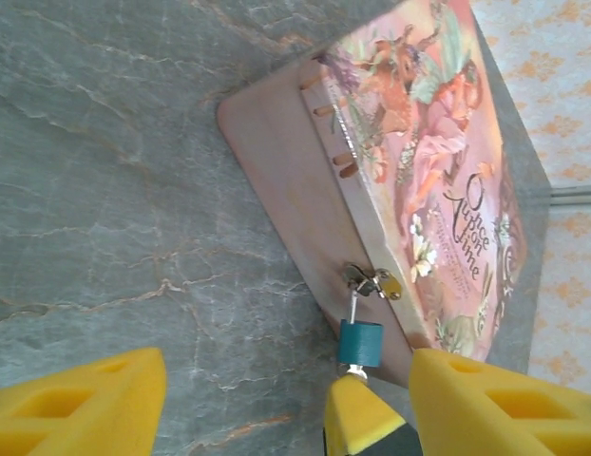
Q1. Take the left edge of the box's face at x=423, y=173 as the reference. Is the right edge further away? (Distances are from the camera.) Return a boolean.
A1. True

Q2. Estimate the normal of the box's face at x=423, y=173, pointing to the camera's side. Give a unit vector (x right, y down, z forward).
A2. [0.69, 0.00, -0.72]

